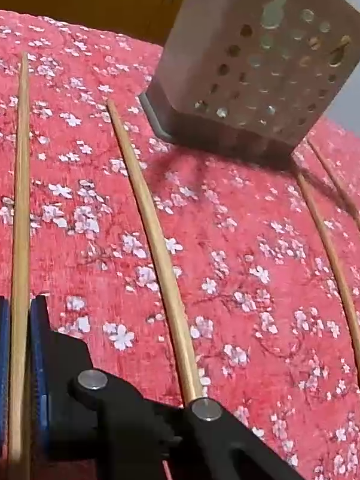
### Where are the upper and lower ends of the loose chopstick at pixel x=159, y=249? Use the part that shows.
x=108, y=100 and x=193, y=403

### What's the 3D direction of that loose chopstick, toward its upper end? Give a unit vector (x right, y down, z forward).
[-0.28, -0.82, 0.50]

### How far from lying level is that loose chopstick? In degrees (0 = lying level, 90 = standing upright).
0°

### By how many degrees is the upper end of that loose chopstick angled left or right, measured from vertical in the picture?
16° left

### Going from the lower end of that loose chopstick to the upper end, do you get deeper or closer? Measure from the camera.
deeper

